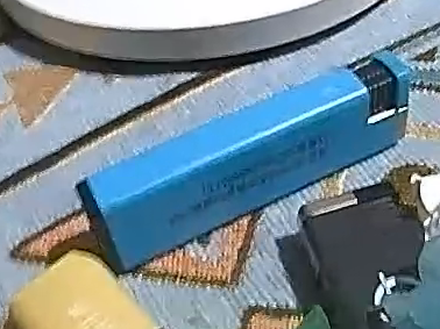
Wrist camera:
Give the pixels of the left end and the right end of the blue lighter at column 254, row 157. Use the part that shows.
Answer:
column 95, row 233 and column 415, row 84
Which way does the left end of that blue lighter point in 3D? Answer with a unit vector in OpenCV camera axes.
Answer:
[-0.89, 0.41, -0.21]
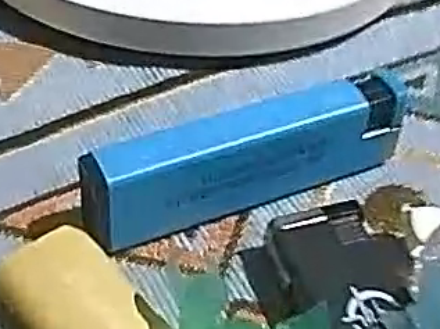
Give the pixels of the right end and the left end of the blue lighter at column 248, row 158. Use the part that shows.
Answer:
column 414, row 104 and column 83, row 213
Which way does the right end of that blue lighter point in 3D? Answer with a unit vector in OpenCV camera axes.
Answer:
[0.89, -0.29, 0.35]
